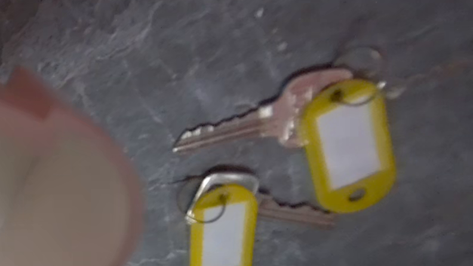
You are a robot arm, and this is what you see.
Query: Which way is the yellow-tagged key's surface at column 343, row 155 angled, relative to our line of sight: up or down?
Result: down
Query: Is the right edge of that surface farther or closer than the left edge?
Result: farther
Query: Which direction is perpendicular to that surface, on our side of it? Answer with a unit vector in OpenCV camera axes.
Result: (0.43, 0.29, -0.86)
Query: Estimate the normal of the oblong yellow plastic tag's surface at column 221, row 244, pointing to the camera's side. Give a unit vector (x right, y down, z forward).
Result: (0.37, 0.30, -0.88)
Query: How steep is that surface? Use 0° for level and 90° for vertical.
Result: 5°
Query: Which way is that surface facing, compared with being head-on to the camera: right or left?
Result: right
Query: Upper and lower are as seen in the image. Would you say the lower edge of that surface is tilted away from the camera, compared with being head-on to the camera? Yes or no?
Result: yes
